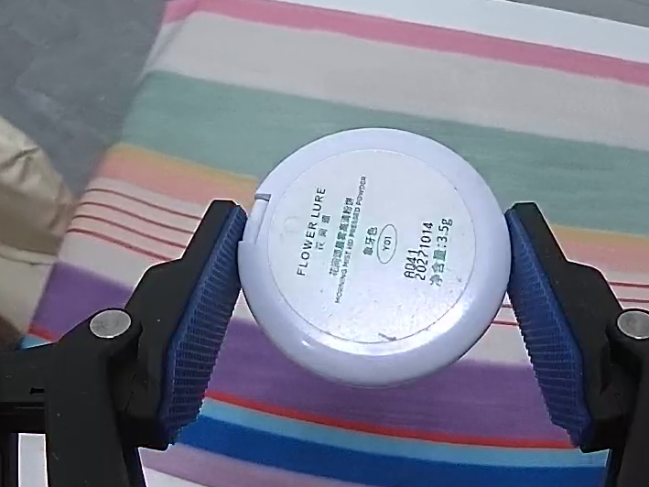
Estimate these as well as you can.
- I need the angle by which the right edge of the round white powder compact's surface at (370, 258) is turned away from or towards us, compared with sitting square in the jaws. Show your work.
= Normal (right, down, forward): [-0.07, -0.30, -0.95]
Line between the fingertips: [1.00, 0.01, -0.06]
Result: Towards by 1 degree.
